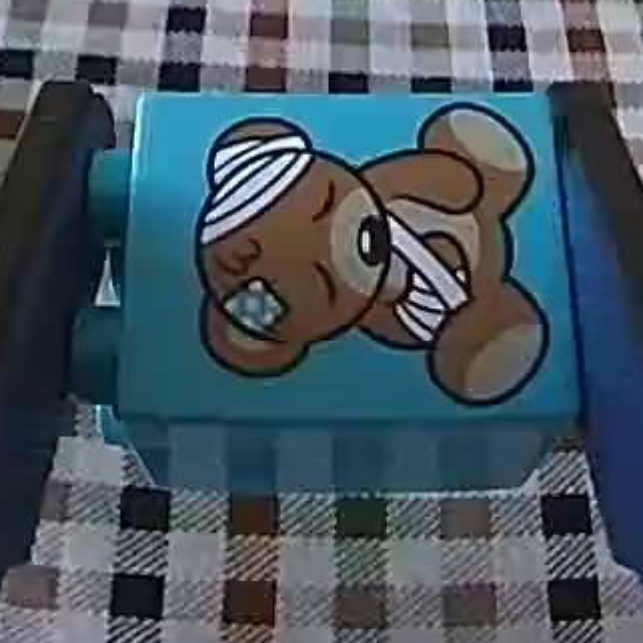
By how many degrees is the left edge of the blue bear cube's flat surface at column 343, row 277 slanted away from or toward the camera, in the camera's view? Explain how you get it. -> Normal (right, down, forward): (0.00, -0.32, -0.95)
Result: 1° toward
